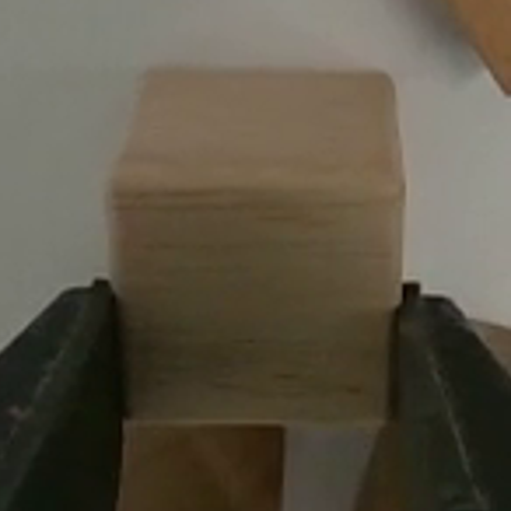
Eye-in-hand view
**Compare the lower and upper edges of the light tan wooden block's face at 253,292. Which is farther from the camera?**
The lower edge.

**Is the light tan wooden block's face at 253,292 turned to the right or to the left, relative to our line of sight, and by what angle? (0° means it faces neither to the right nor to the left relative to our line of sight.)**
To the left by 6°.

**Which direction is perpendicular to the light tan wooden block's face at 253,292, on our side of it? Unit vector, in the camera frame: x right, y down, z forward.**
x=-0.09, y=0.42, z=-0.90

